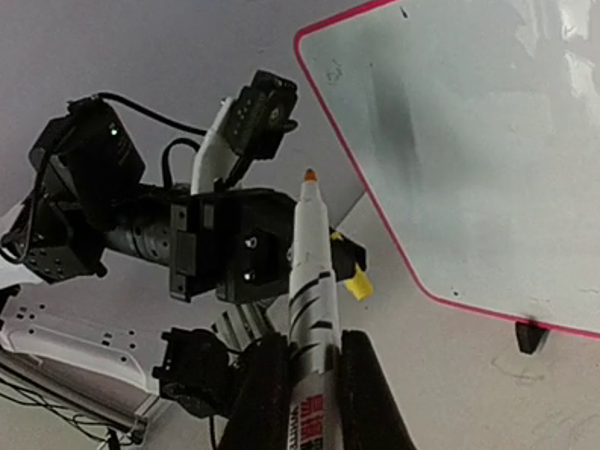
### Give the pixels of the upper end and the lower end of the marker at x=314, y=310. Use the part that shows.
x=310, y=170 and x=317, y=449

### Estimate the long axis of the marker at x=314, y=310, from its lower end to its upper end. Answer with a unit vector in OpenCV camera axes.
x=0.00, y=-0.67, z=0.74

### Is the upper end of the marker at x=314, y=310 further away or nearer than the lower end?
Further away.

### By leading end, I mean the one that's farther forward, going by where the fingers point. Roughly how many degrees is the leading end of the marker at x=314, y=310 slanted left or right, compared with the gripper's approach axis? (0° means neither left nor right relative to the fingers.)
1 degree left.

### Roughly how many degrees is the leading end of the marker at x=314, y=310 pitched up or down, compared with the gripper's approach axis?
1 degree up.

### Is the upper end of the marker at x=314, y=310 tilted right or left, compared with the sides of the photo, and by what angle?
1 degree left.

